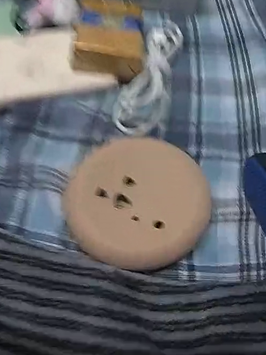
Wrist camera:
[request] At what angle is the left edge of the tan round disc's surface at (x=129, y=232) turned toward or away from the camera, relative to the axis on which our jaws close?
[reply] 1 degree away from the camera
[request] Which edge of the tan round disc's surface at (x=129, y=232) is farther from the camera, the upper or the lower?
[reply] the upper edge
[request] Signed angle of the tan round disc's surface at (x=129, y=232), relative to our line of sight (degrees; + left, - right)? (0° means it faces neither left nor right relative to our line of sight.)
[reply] -2
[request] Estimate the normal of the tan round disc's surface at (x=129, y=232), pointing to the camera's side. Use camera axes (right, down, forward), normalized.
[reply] [0.03, -0.47, -0.88]
